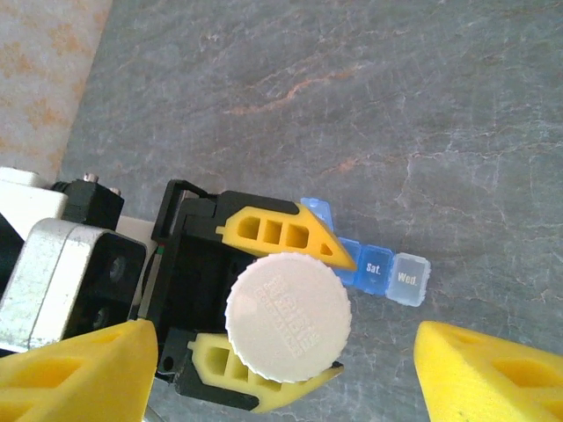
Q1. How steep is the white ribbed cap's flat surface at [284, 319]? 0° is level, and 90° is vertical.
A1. 31 degrees

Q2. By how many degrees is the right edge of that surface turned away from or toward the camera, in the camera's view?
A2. away by 1 degree

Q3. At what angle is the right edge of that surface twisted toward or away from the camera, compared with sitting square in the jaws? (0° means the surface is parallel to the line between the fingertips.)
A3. away by 1 degree

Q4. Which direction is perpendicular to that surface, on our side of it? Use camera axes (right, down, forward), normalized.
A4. x=0.00, y=-0.18, z=-0.98

